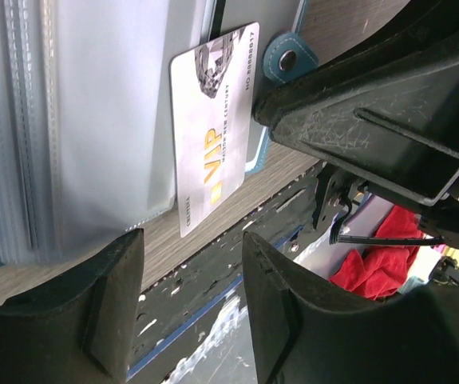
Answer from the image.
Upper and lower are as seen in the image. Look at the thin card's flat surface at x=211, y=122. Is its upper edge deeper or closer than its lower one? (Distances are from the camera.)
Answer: closer
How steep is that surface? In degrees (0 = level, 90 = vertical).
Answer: 6 degrees
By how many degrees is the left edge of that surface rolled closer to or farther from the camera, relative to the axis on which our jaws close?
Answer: closer by 49 degrees
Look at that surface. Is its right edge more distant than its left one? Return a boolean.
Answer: true
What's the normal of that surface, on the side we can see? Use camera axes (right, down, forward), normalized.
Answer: [0.80, 0.41, -0.43]
